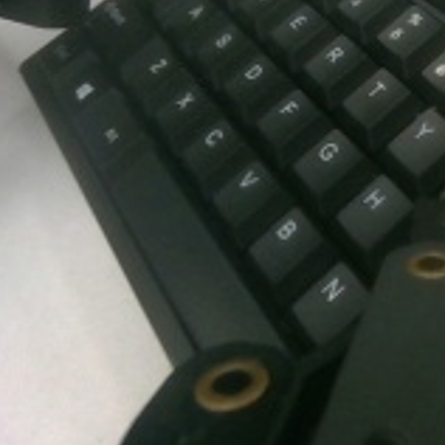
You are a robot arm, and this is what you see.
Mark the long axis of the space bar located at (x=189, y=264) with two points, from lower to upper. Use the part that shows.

(x=253, y=364) and (x=126, y=163)

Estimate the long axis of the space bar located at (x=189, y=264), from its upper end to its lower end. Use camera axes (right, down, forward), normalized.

x=0.44, y=0.63, z=-0.64

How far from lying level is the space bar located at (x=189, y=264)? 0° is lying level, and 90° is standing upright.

0 deg

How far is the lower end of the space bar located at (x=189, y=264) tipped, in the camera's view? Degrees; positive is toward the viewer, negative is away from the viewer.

40

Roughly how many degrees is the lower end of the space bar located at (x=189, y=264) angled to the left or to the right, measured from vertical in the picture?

32 deg right

